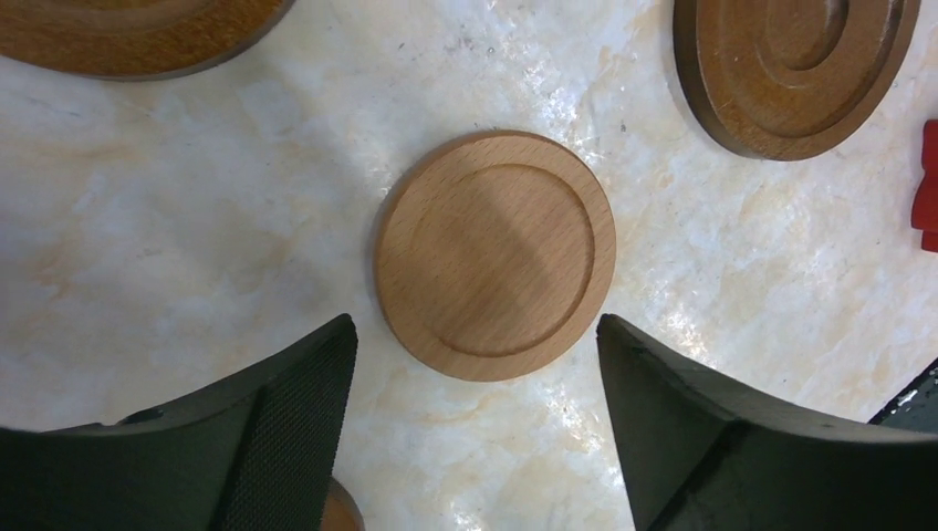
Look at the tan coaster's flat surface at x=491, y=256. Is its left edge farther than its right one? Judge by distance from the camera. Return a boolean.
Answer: false
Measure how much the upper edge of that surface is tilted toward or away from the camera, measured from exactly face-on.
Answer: toward by 16 deg
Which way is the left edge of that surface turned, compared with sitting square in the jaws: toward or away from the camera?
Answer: toward
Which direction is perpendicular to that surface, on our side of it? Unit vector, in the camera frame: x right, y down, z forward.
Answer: [0.30, 0.27, -0.91]
